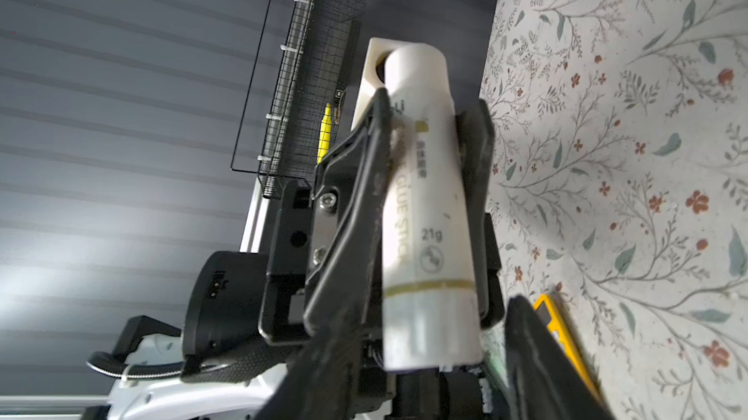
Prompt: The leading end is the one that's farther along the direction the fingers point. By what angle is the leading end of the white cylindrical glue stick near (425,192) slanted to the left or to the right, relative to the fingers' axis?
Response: To the left by 1°

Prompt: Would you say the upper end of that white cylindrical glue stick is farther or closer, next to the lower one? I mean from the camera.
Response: Farther

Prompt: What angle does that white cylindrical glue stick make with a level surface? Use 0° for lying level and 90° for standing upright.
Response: 3°

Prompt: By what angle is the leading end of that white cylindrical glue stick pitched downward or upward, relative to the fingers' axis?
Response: Upward by 32°

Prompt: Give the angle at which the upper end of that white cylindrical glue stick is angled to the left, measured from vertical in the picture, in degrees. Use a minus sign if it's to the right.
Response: 1

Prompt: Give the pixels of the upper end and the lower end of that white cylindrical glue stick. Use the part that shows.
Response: (423,43) and (426,368)

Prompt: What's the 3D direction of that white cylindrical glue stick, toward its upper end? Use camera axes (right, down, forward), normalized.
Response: (0.05, -0.95, 0.30)

